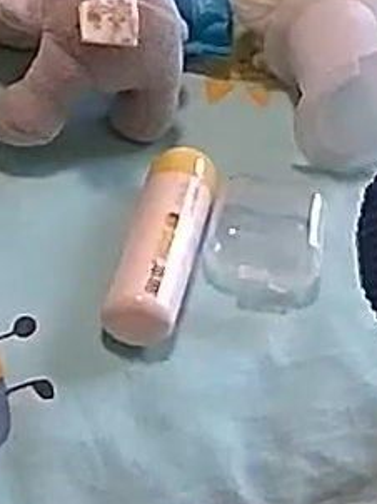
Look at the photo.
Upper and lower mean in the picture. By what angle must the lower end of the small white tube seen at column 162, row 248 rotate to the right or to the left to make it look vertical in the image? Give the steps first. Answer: Ends: lower column 131, row 347; upper column 190, row 148
Result: Turn it 17° right
